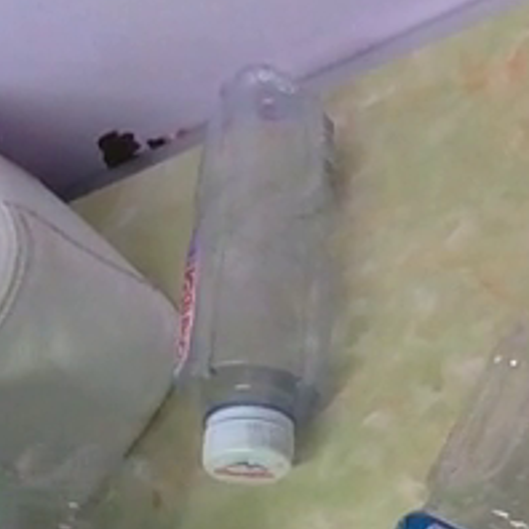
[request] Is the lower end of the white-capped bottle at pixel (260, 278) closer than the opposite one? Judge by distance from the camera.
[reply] Yes.
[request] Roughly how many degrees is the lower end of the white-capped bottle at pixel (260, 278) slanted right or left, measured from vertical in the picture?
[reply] 2° left.
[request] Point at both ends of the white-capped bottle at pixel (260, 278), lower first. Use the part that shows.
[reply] (254, 482) and (266, 69)
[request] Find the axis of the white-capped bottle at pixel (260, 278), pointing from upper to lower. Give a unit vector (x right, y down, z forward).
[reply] x=-0.03, y=0.84, z=-0.55
